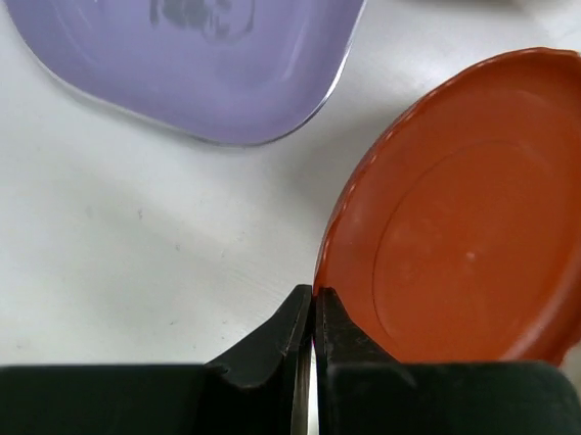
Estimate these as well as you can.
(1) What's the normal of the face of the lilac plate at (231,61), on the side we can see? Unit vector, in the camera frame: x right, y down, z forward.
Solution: (-0.01, 0.15, -0.99)
